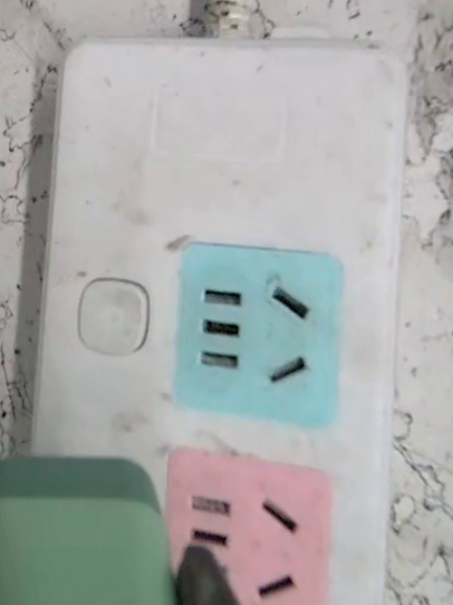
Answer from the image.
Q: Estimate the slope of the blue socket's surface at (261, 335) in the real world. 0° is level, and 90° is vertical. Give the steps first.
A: Normal (right, down, forward): x=-0.04, y=0.08, z=-1.00
Up: x=-0.05, y=0.08, z=-1.00
Result: 1 deg
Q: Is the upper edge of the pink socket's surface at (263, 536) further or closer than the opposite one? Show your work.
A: Normal (right, down, forward): x=-0.04, y=0.08, z=-1.00
Result: Closer
